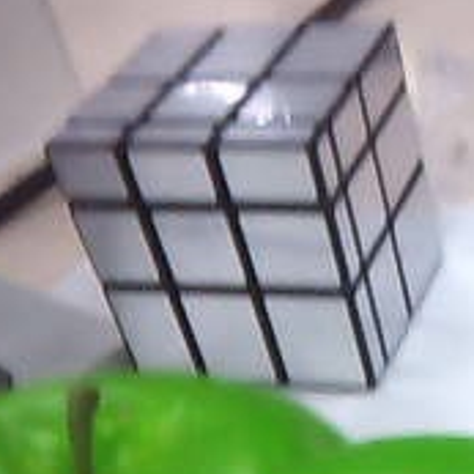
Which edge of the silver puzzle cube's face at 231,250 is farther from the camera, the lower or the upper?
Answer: lower
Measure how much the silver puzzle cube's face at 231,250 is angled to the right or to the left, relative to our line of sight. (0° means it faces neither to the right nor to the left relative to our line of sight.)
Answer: 25° left
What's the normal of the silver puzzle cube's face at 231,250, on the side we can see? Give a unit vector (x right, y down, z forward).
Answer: [-0.36, 0.50, -0.79]
